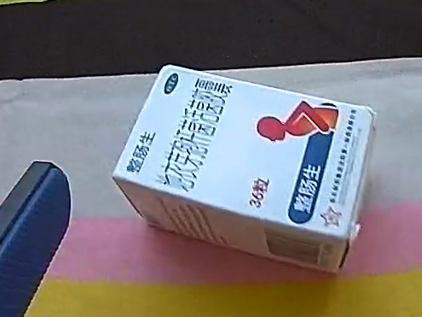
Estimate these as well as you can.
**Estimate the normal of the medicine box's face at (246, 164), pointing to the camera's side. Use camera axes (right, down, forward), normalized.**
x=-0.15, y=-0.40, z=-0.90

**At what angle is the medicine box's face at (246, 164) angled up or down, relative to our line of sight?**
23 degrees up.

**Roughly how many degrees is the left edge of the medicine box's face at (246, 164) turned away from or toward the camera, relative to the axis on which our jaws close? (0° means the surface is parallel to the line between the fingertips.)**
5 degrees away.

